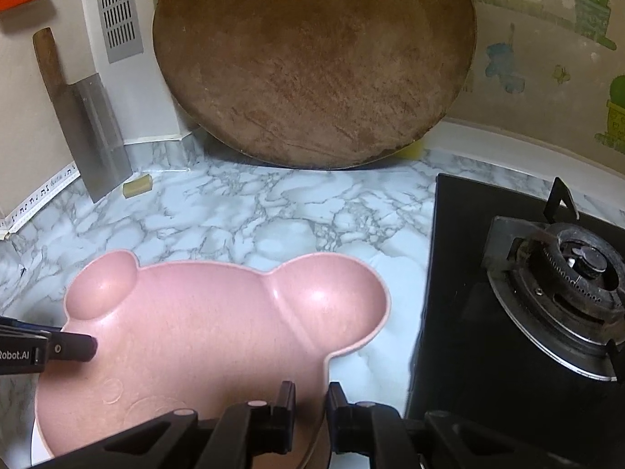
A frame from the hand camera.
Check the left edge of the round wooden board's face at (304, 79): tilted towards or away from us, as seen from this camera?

away

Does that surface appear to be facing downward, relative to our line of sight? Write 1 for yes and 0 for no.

1

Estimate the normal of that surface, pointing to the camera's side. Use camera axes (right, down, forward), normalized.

(-0.21, 0.63, -0.75)

